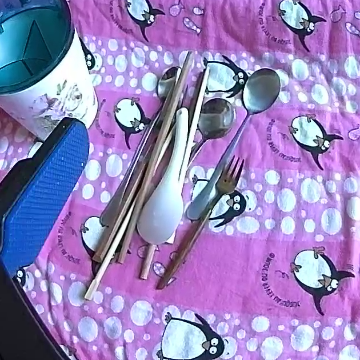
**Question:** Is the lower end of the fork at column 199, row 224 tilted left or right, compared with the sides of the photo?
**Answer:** Left

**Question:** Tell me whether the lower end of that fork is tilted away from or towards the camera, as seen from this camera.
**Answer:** Towards

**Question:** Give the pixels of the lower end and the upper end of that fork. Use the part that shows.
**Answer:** column 157, row 288 and column 240, row 158

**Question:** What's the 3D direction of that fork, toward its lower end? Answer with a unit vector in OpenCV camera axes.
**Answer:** x=-0.54, y=0.80, z=-0.26

